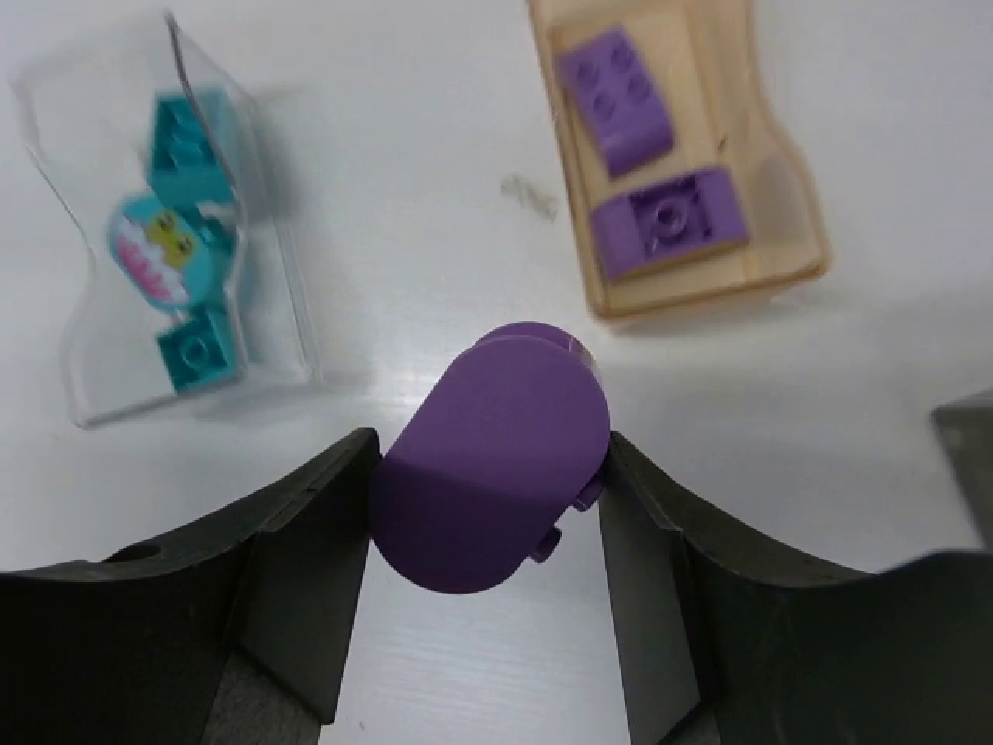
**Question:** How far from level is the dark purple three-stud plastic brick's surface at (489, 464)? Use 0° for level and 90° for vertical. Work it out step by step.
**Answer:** Normal (right, down, forward): (-0.11, 0.06, -0.99)
Up: (-0.19, -0.07, -0.98)
Result: 9 deg

